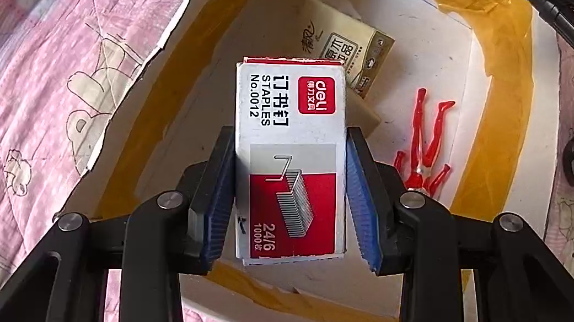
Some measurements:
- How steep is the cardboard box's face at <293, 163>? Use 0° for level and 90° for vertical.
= 12°.
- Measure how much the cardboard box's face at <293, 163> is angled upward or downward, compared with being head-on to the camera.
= 5° down.
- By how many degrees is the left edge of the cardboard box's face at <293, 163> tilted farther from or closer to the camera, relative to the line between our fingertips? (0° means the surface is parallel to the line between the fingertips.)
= 7° closer.
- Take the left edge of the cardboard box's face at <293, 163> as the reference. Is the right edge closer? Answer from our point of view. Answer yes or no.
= No.
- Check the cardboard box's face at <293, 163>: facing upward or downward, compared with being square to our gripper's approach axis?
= Up.
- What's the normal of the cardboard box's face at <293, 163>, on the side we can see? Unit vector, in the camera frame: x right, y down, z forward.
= (0.12, 0.08, -0.99)
